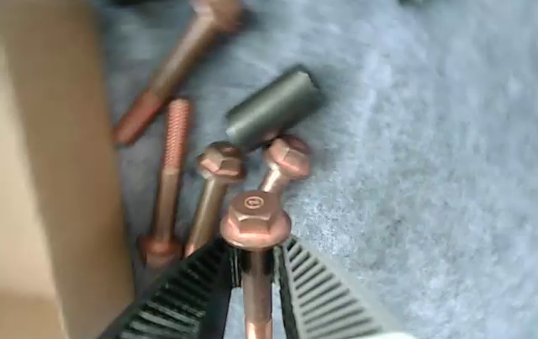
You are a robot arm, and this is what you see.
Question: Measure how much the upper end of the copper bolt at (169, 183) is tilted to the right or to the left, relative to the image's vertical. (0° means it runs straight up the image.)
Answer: Right by 9°.

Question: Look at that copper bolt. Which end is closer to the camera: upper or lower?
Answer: Upper.

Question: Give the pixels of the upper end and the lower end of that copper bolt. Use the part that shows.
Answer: (182, 99) and (155, 268)

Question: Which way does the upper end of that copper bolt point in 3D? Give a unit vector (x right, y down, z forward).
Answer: (0.24, -0.92, -0.32)

